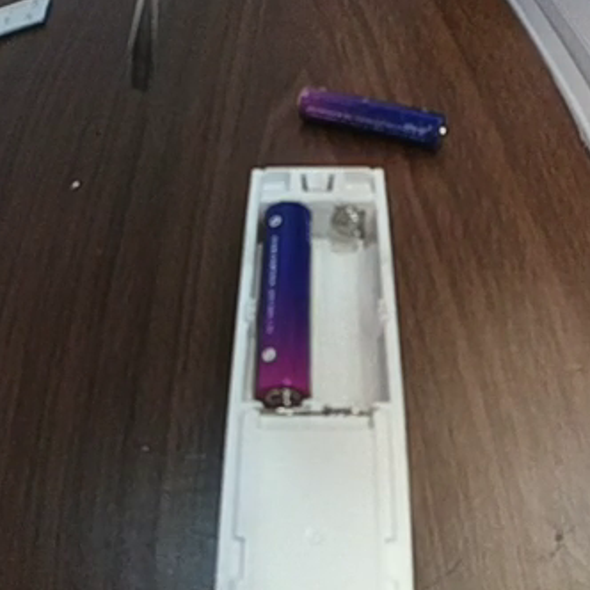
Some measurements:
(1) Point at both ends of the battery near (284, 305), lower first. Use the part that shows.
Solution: (281, 408) and (288, 203)
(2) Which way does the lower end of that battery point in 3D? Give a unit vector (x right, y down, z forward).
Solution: x=-0.02, y=0.80, z=-0.60
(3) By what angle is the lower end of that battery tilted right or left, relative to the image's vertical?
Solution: left by 2 deg
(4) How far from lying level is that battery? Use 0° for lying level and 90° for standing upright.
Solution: 3 deg
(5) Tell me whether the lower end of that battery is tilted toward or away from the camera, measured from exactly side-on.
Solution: toward
